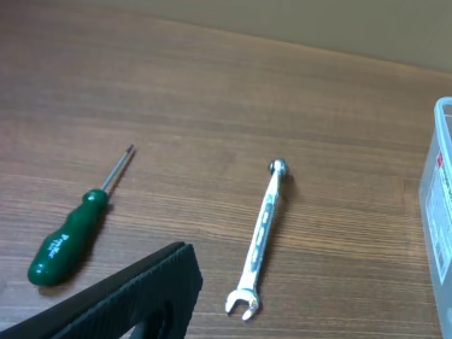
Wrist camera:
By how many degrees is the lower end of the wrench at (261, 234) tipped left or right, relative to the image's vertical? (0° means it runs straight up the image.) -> Left by 15°.
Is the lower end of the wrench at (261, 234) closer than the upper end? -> Yes.
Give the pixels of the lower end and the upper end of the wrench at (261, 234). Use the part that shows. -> (238, 319) and (281, 158)
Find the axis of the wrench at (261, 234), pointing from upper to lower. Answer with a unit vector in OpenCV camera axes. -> x=-0.26, y=0.70, z=-0.66
